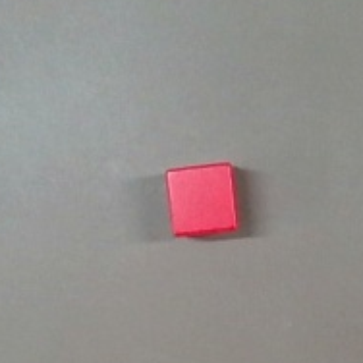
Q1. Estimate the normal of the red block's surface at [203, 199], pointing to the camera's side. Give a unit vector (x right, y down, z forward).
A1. (-0.12, -0.03, -0.99)

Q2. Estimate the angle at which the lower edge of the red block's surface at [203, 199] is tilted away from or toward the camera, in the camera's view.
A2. Toward by 1 degree

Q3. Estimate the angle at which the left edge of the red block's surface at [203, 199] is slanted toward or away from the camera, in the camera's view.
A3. Away by 5 degrees

